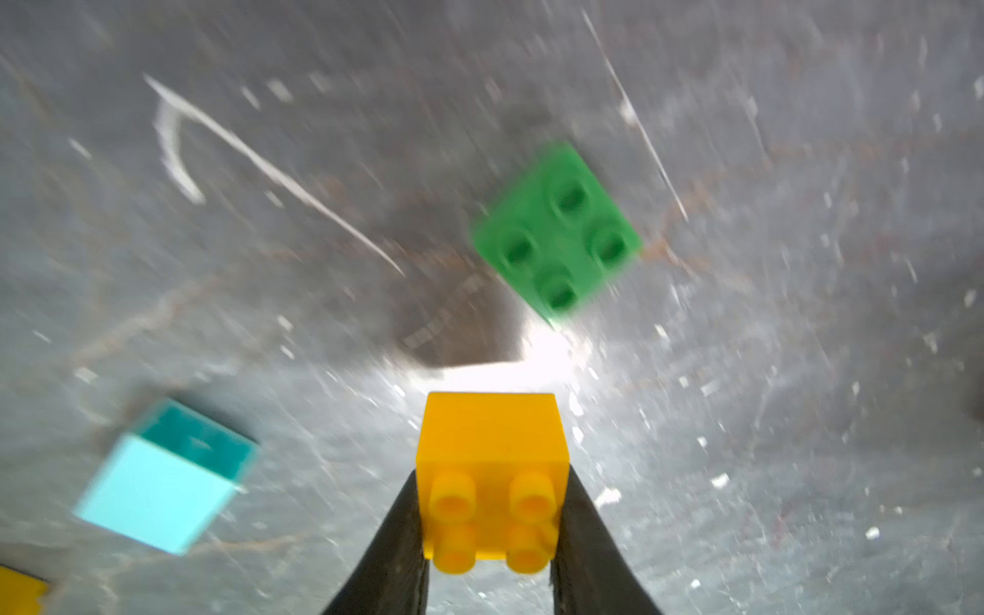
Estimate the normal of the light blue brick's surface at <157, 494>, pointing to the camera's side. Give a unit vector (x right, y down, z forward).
(0.10, 0.42, -0.90)
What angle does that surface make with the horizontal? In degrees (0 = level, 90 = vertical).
0 deg
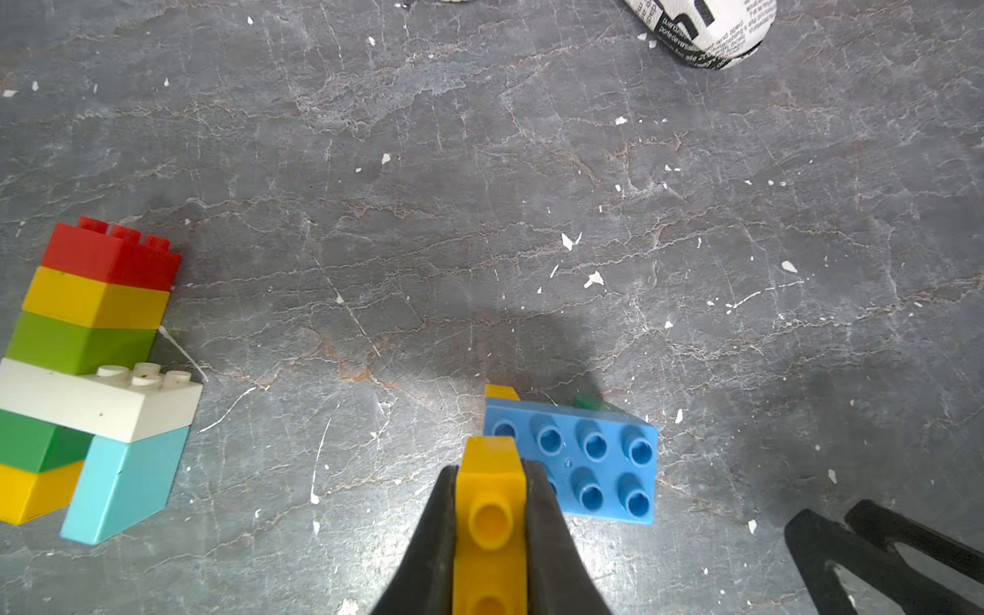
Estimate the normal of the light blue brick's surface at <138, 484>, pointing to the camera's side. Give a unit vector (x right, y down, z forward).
(0.97, 0.24, -0.05)
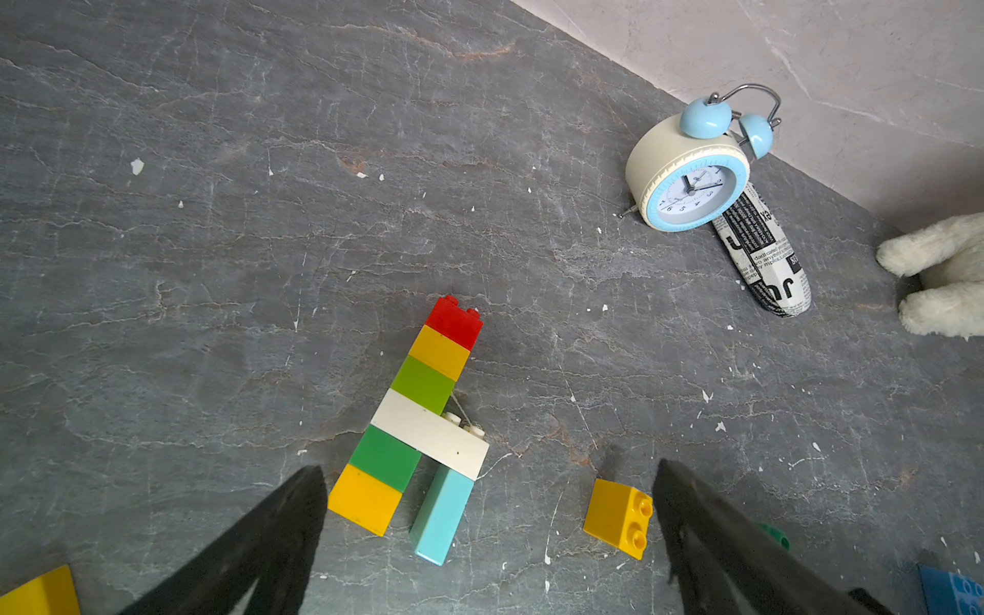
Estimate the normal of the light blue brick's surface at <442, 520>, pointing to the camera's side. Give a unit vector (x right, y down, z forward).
(0.30, -0.29, -0.91)
